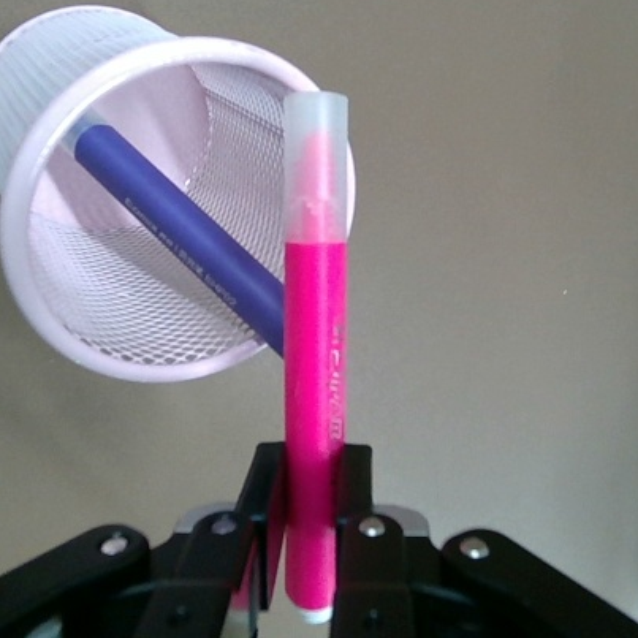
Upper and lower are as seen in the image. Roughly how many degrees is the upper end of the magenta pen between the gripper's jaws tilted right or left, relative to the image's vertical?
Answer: Right by 1°
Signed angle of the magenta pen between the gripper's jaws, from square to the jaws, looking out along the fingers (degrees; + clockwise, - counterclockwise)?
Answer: 2
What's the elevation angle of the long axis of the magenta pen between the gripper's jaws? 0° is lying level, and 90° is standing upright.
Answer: 20°
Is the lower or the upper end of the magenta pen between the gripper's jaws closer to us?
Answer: Upper
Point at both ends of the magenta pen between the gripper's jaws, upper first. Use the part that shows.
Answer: 317,93 and 311,623
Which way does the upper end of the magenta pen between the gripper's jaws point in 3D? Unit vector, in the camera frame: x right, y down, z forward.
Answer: [0.01, -0.98, -0.18]
